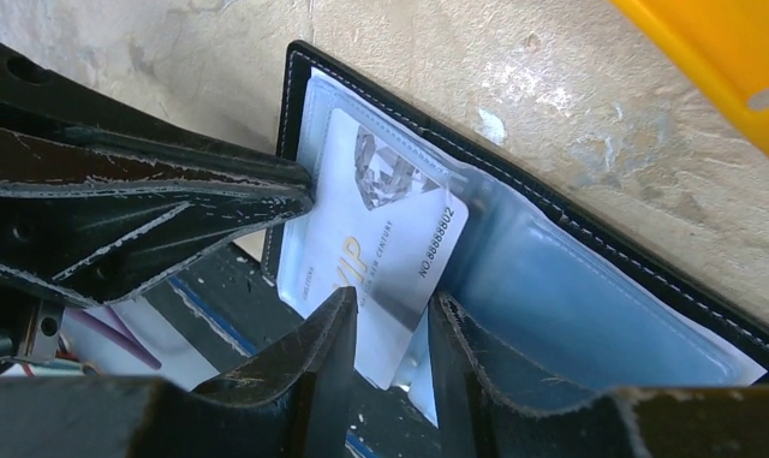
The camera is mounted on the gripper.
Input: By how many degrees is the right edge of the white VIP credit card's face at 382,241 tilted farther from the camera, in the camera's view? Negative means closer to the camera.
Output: -44
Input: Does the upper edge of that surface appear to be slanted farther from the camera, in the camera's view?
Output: No.
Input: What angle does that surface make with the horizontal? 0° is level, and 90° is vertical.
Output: 3 degrees.
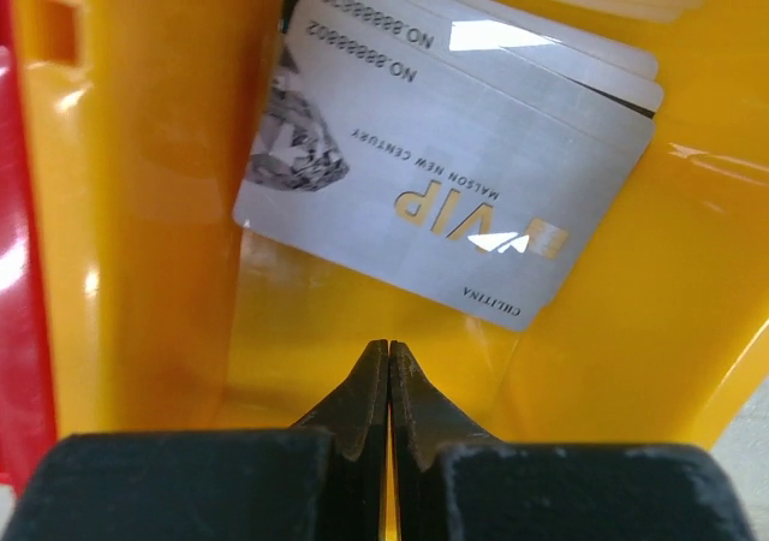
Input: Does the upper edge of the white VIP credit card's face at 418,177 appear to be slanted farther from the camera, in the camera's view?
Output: No.
